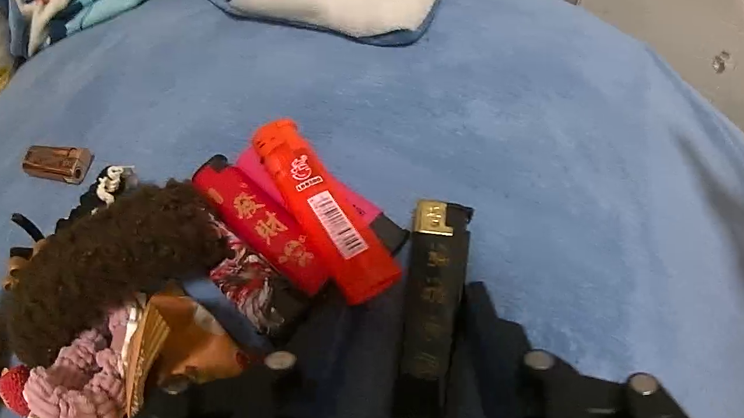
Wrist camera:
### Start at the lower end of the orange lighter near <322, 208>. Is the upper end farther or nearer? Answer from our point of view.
farther

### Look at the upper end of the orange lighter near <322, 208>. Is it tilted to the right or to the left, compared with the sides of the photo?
to the left

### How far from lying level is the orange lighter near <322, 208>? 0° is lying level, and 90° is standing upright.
7 degrees

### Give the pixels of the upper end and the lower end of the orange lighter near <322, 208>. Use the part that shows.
<266, 123> and <381, 291>

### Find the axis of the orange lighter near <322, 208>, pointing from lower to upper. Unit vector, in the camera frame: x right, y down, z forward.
x=-0.57, y=-0.75, z=0.33

